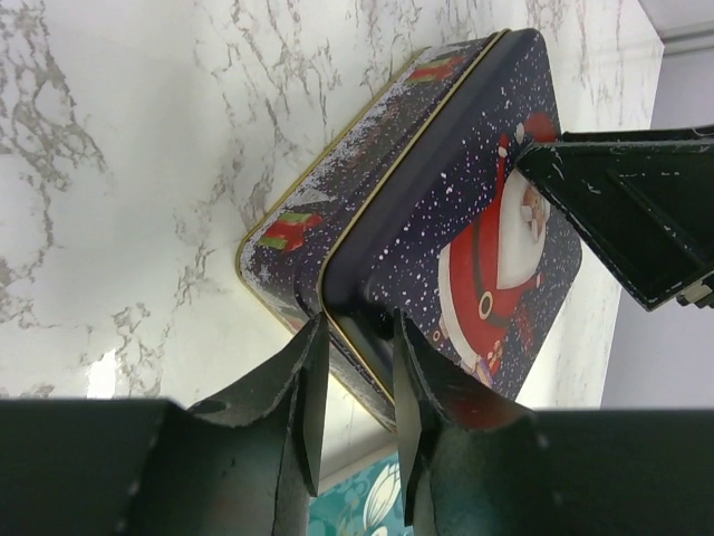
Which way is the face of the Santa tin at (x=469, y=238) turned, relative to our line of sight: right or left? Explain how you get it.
Normal (right, down, forward): [0.71, 0.13, -0.69]
Result: Right.
